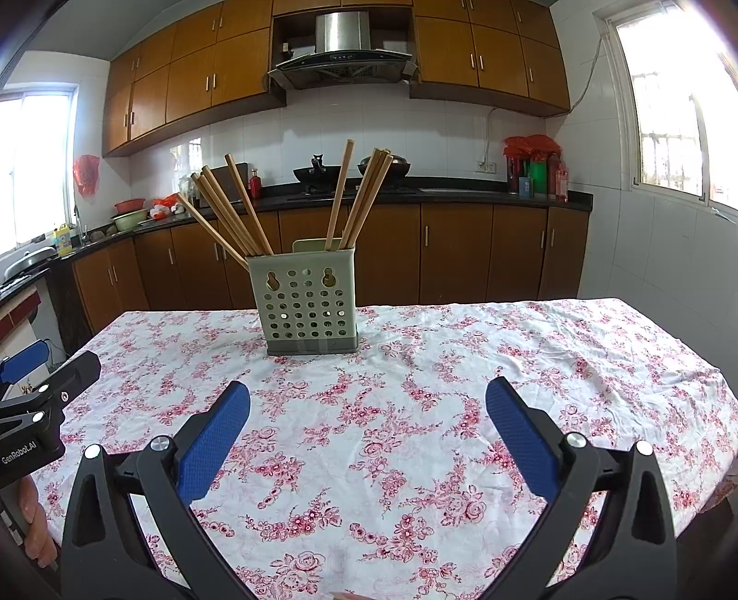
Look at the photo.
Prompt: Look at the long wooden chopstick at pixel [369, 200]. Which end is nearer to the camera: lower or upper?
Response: upper

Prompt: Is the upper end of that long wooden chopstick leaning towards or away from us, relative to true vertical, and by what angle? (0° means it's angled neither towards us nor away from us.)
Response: towards by 20°

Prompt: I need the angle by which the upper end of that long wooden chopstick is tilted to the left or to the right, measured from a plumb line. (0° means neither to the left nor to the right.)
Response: right by 25°

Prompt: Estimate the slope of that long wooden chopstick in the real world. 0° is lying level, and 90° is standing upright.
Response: 60°

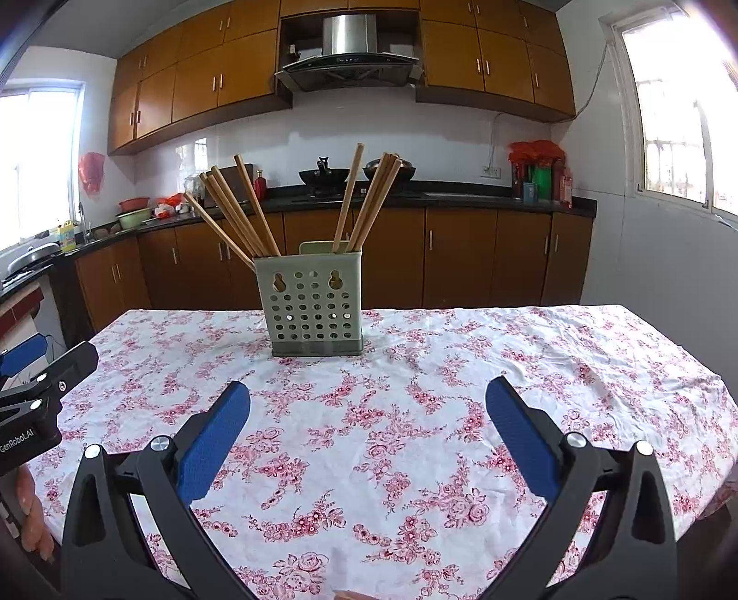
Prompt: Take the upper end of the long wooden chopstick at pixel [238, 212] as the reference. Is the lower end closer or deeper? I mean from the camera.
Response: deeper

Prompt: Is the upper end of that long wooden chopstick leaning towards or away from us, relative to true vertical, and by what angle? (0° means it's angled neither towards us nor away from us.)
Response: towards by 17°

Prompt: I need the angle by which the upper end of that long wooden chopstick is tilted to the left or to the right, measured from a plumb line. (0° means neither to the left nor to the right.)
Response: left by 24°

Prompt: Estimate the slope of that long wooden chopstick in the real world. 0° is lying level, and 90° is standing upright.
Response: 62°

